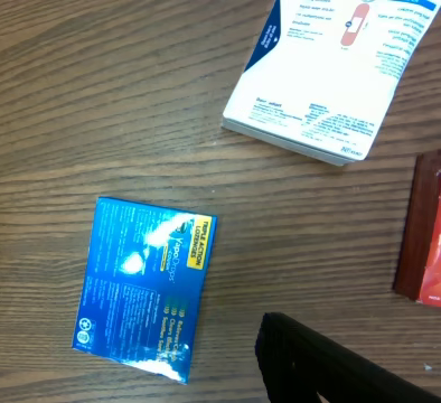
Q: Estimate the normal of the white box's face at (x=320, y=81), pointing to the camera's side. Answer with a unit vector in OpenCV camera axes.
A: [-0.06, -0.02, -1.00]
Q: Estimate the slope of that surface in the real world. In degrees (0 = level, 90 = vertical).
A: 7 deg
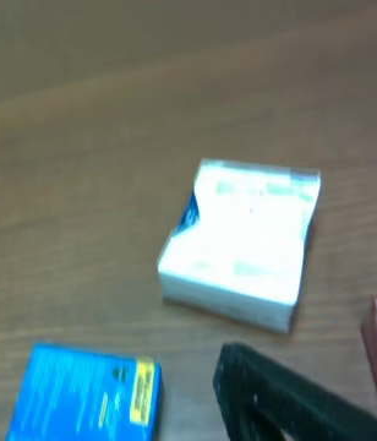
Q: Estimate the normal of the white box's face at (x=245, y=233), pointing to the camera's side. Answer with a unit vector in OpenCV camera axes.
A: [-0.10, -0.67, -0.74]
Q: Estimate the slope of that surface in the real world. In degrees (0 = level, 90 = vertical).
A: 6 deg
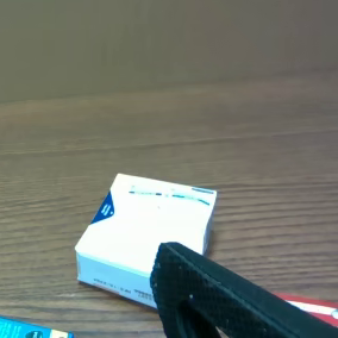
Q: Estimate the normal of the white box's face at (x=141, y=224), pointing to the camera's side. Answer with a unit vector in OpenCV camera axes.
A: [0.00, -0.84, -0.55]
